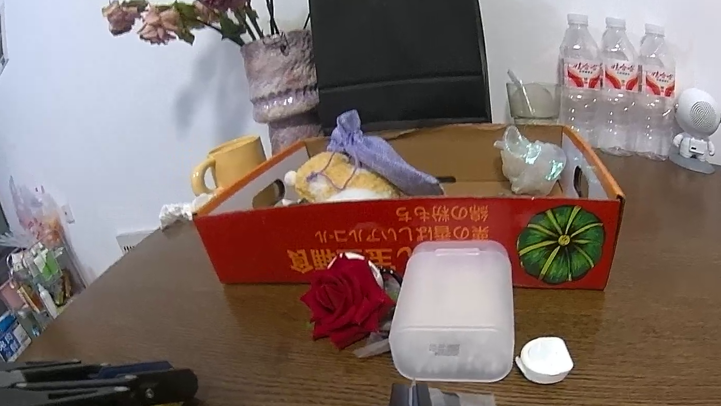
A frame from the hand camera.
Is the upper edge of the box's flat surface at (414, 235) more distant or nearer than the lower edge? Nearer.
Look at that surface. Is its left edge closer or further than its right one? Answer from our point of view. Further.
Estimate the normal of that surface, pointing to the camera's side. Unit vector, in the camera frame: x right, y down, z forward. x=-0.29, y=0.44, z=-0.85
